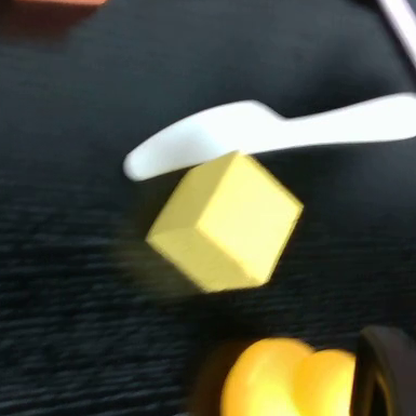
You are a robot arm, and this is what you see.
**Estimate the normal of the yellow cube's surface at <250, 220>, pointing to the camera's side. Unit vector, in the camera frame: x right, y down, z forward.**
x=0.56, y=-0.20, z=-0.80

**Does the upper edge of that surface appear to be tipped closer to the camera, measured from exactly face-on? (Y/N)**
N

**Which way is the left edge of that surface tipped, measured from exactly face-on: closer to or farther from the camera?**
Closer to the camera

